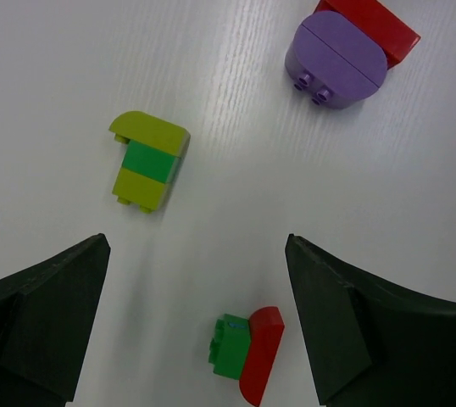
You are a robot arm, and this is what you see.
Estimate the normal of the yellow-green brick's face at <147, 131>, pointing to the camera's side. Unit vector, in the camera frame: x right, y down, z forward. (-0.01, 0.09, -1.00)
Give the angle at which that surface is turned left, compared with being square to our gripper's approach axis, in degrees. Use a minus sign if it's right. 5
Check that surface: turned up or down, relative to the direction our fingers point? up
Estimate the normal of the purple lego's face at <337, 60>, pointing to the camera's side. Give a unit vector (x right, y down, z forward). (-0.01, 0.11, -0.99)
